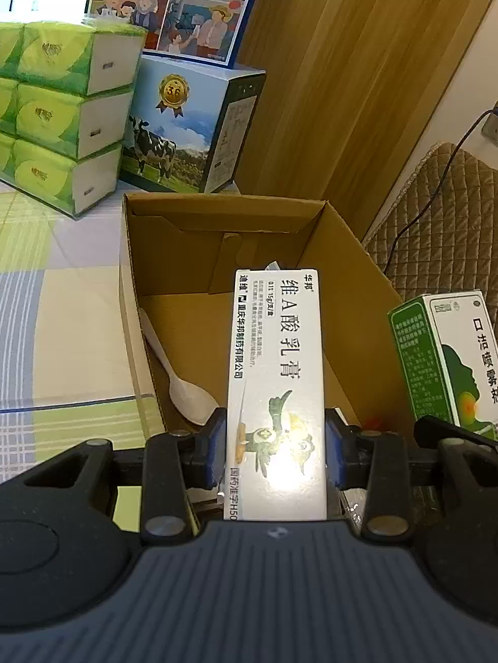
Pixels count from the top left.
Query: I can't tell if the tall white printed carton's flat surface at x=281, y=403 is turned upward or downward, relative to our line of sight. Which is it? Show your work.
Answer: Normal (right, down, forward): (-0.09, -0.44, -0.89)
Result: Up
